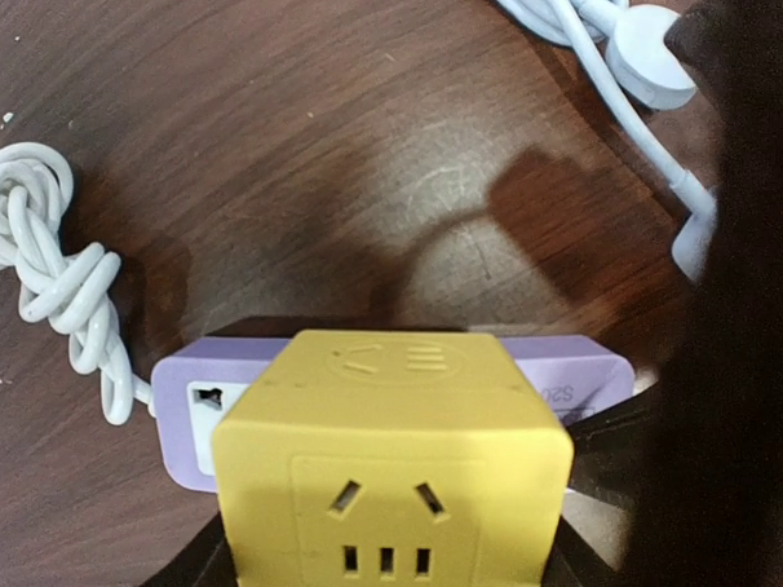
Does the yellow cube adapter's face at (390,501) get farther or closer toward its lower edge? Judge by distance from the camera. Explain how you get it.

Normal (right, down, forward): x=-0.01, y=0.09, z=-1.00
Result: farther

